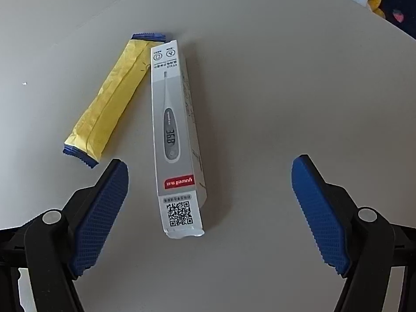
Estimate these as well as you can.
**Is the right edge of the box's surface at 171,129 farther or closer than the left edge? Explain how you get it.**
Normal (right, down, forward): (-0.22, -0.36, -0.91)
Result: Closer.

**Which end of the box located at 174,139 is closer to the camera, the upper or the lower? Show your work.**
Ends: upper 166,41; lower 185,237
Axis, lower to upper (right, down, forward): (-0.15, -0.91, 0.38)
Result: Lower.

